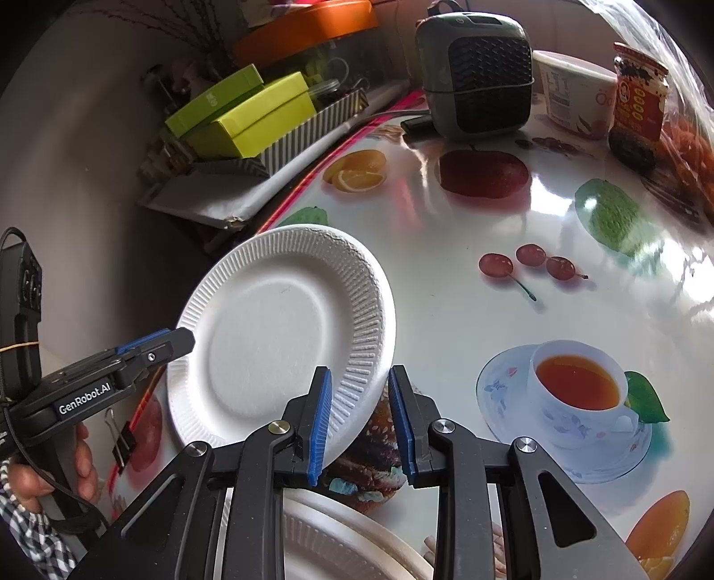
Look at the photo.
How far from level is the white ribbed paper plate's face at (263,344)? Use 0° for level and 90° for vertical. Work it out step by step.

Normal (right, down, forward): x=-0.33, y=-0.48, z=-0.81
Up: x=-0.32, y=-0.55, z=-0.77
Result: 4 degrees

